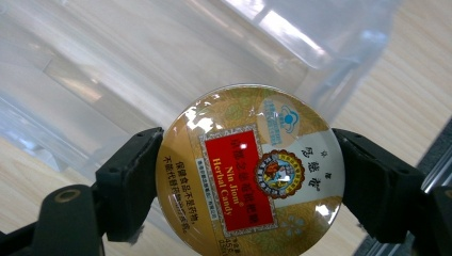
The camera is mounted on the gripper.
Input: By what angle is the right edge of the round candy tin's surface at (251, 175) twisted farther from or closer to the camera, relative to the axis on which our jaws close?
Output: 0°
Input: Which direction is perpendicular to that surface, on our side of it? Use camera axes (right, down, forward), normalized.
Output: (0.00, 0.04, -1.00)
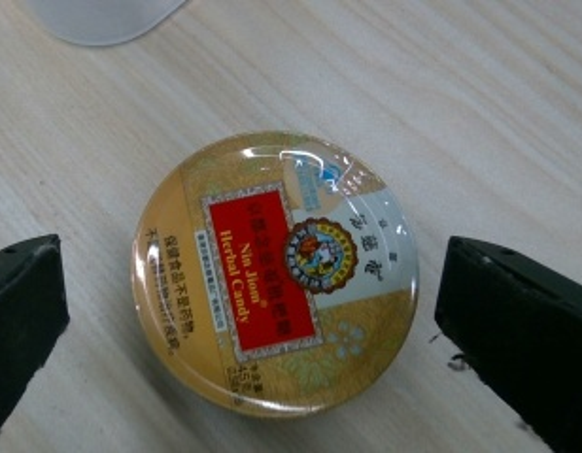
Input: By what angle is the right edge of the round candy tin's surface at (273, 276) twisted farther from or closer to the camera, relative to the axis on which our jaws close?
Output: closer to the camera by 2°
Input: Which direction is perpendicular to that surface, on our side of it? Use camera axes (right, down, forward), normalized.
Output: (0.14, -0.17, -0.97)
